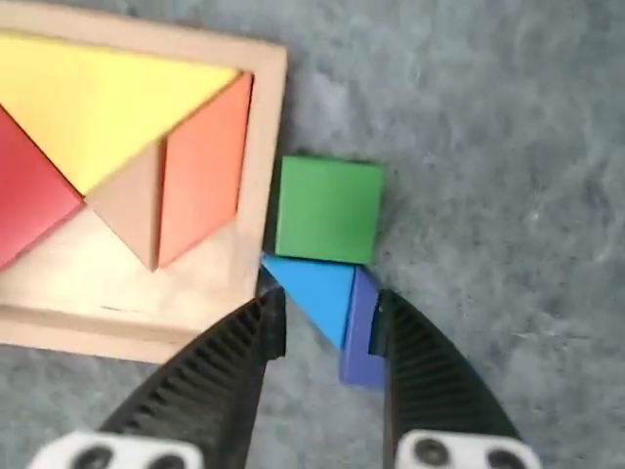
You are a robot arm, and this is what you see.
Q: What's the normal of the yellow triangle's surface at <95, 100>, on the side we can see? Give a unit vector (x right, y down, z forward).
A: [0.01, 0.25, -0.97]
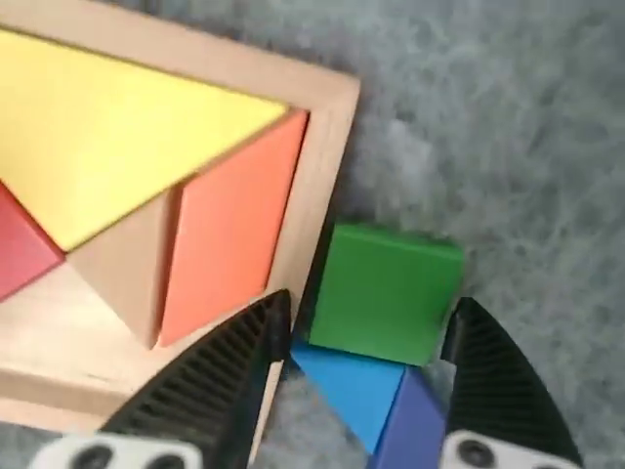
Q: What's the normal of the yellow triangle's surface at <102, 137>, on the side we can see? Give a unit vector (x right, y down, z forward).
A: [0.00, 0.37, -0.93]
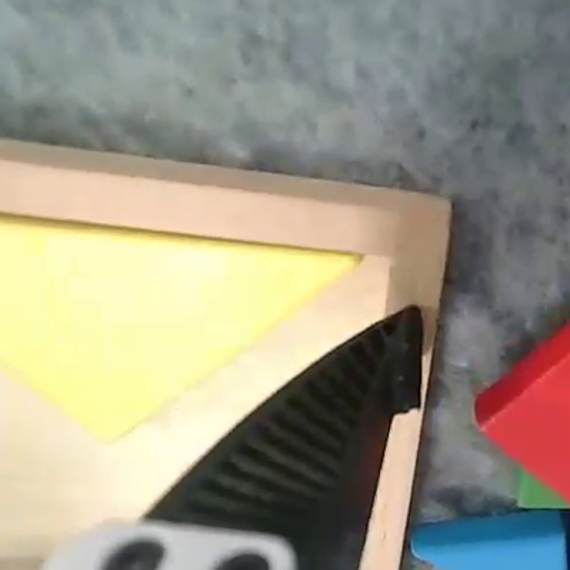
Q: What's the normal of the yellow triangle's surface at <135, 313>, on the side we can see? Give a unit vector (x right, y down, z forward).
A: [-0.24, 0.54, -0.81]
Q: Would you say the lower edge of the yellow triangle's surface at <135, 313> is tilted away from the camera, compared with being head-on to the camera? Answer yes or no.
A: Yes.
